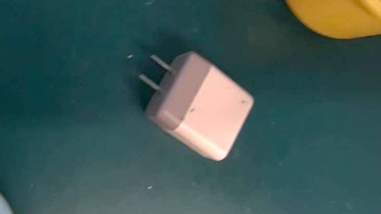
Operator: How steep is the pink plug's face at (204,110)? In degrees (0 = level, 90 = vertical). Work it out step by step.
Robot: Normal (right, down, forward): [0.39, 0.08, -0.92]
Up: [0.37, 0.04, -0.93]
Result: 2°
